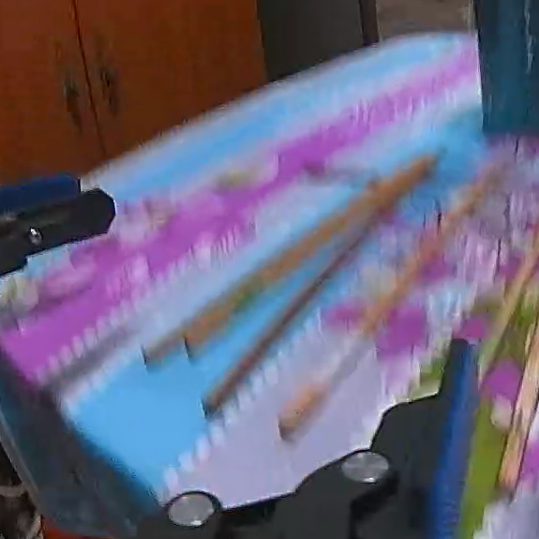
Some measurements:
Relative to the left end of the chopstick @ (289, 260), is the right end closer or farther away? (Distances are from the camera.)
Farther away.

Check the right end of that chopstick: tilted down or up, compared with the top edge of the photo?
Up.

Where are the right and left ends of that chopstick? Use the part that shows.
(435, 157) and (150, 367)

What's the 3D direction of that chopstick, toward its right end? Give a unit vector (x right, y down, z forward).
(0.69, -0.49, 0.52)

